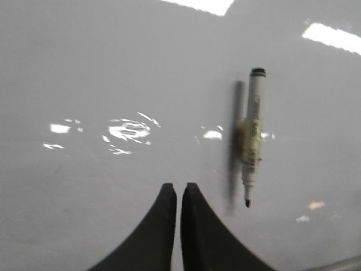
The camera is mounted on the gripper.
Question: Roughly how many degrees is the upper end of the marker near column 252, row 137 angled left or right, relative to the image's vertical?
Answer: Right by 5°.

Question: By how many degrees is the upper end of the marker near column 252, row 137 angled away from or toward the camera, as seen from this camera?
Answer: Away by 7°.

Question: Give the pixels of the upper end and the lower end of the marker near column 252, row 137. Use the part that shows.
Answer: column 258, row 67 and column 246, row 207

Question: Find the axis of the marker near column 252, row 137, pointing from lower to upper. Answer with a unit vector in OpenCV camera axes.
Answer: (0.12, -0.99, 0.09)

